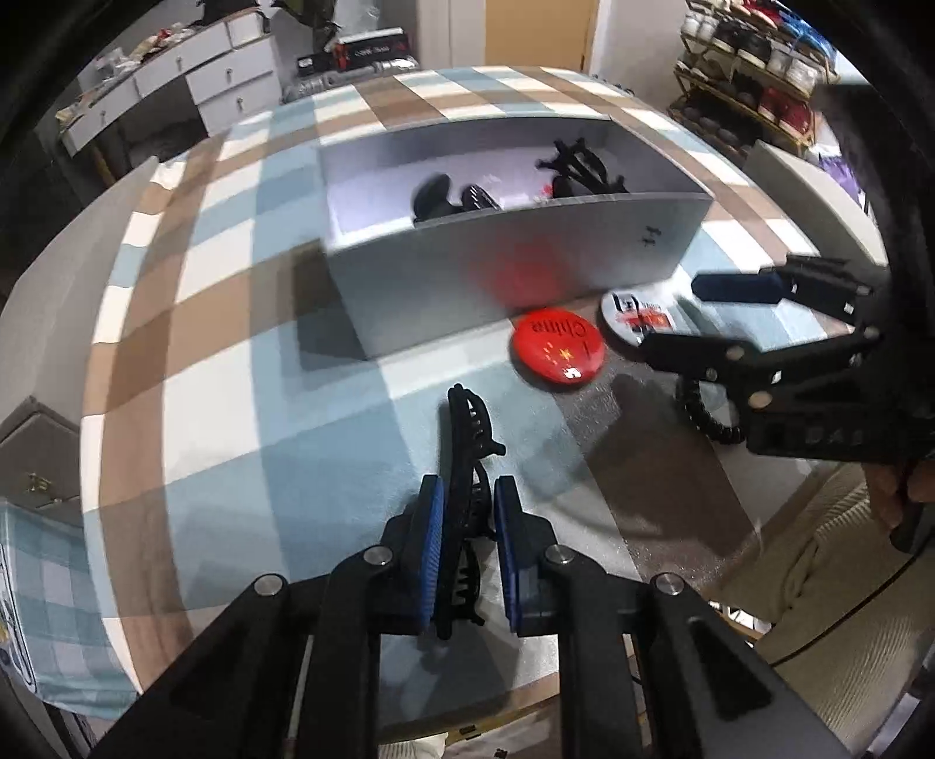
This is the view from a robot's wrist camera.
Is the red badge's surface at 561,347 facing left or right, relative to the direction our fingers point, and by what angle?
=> Right by 3 deg.
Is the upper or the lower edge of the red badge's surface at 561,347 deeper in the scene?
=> Upper.
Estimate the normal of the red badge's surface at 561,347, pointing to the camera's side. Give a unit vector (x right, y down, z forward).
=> [0.05, -0.53, -0.85]
